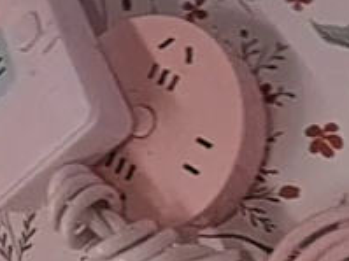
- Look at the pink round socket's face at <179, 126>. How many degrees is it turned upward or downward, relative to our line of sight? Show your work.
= Normal (right, down, forward): [-0.47, -0.13, -0.87]
Result: Upward by 9°.
